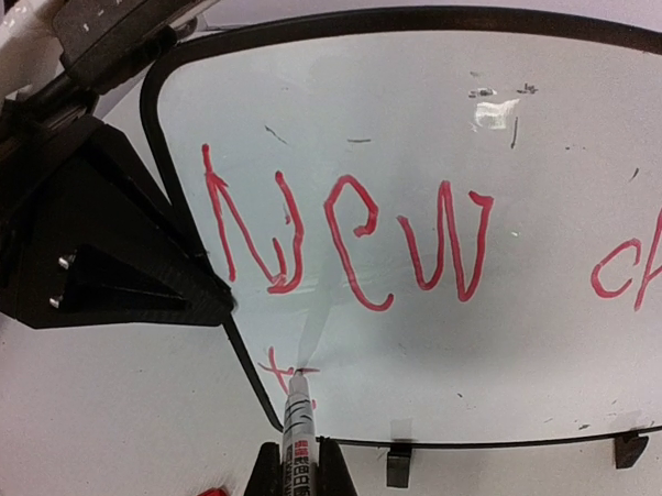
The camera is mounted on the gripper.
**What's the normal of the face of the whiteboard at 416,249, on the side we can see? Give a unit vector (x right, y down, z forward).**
(-0.13, 0.61, -0.78)

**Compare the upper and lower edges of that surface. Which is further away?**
the lower edge

